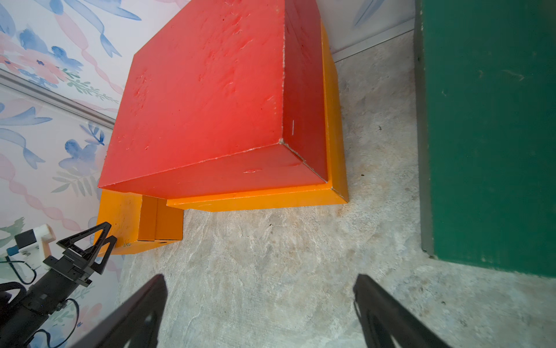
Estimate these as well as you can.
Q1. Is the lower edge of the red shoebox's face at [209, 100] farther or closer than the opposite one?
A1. Closer

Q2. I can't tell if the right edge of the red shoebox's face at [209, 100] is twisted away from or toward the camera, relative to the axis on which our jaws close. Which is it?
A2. Toward

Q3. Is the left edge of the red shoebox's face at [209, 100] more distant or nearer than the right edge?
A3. More distant

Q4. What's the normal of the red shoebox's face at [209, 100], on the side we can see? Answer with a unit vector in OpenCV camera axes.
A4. (-0.50, -0.27, -0.82)

